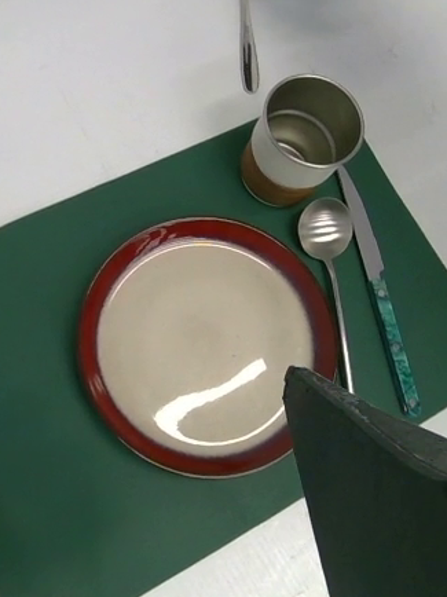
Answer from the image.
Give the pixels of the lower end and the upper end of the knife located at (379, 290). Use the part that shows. (414, 416) and (345, 166)
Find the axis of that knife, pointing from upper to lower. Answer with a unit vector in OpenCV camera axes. x=0.19, y=0.95, z=-0.25
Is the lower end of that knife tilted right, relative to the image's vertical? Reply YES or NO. YES
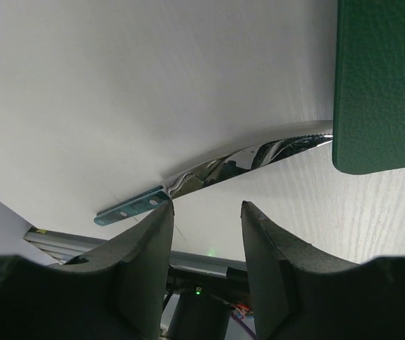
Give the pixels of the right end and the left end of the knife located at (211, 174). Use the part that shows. (328, 127) and (94, 222)
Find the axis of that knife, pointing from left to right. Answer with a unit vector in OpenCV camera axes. x=0.67, y=-0.29, z=-0.68
